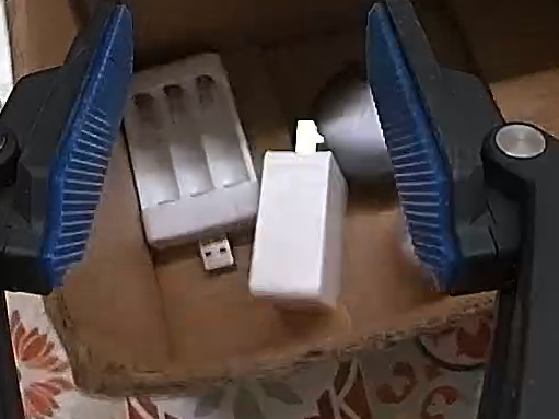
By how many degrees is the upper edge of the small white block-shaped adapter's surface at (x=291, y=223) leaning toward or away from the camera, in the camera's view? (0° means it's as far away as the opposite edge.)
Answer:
away by 14°
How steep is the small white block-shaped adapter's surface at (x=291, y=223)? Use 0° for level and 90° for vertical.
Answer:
3°
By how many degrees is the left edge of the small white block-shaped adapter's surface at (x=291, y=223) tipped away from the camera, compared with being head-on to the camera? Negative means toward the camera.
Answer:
3
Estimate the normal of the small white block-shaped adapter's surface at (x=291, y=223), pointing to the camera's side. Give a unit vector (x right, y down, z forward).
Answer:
(-0.06, -0.27, -0.96)
